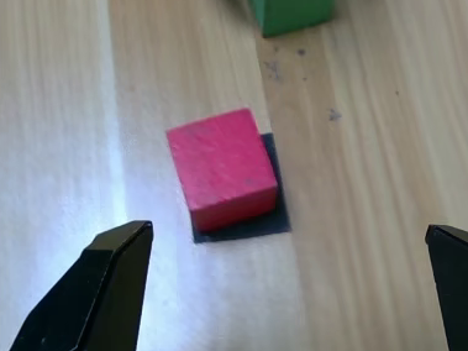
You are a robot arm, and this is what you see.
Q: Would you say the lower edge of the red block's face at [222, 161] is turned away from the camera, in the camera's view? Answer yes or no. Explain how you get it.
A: Normal (right, down, forward): x=-0.01, y=-0.32, z=-0.95
Result: no
